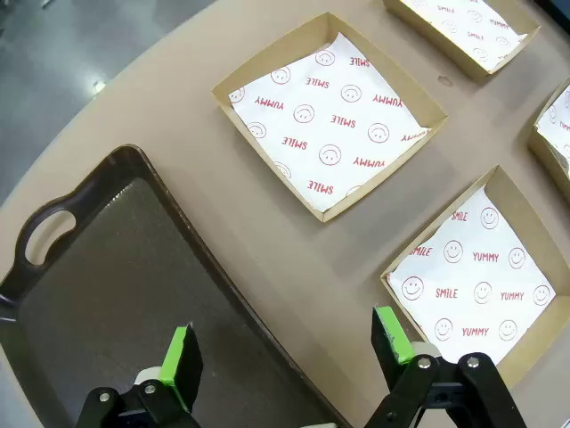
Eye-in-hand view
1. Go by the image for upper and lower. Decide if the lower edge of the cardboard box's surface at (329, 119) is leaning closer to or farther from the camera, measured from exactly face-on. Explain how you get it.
Normal (right, down, forward): [-0.11, -0.18, -0.98]
Result: Closer to the camera
